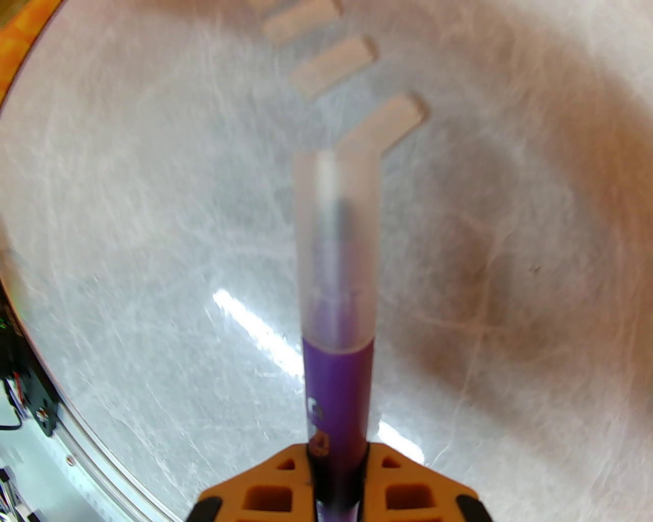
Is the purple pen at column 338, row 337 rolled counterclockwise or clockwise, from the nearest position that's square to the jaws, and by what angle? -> 1° counterclockwise.
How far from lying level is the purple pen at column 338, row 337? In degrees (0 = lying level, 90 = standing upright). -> 7°.
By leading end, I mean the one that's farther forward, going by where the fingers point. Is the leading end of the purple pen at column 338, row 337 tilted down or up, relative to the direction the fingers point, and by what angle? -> 75° up.
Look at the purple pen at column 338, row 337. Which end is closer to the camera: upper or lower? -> Upper.
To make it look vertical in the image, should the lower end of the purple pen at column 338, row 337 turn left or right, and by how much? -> Turn it 1° left.
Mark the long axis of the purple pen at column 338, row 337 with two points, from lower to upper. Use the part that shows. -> column 340, row 520 and column 335, row 150
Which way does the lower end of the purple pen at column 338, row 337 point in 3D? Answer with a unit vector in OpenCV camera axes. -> [0.02, 0.99, 0.15]
